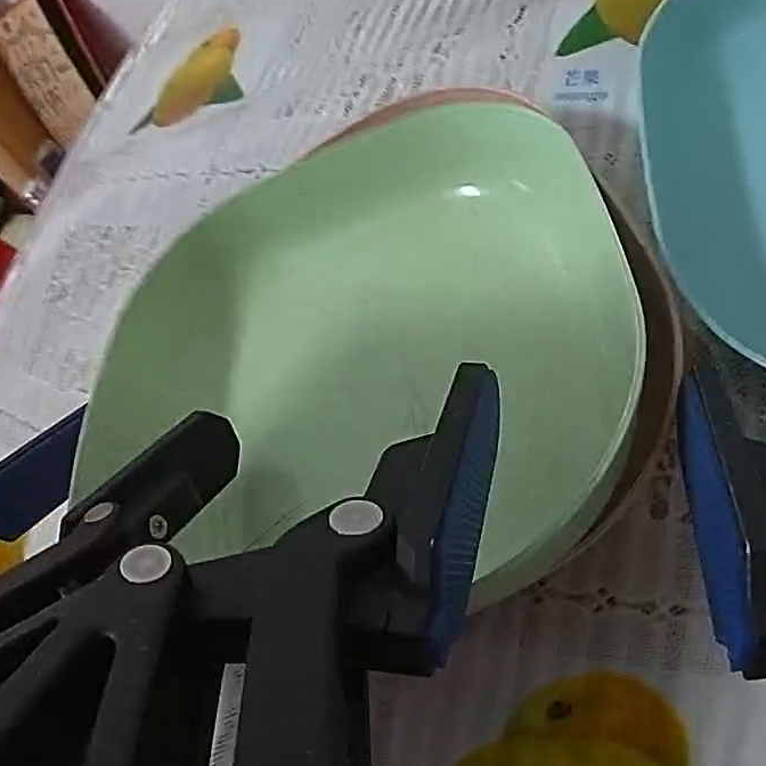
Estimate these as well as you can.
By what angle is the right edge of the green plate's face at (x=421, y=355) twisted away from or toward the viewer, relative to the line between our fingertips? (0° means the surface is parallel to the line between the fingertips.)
toward by 18 deg
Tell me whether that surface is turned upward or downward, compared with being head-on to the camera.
up
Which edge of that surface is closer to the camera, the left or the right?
right
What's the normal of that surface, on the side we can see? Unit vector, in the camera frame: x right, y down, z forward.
[-0.53, -0.35, -0.77]
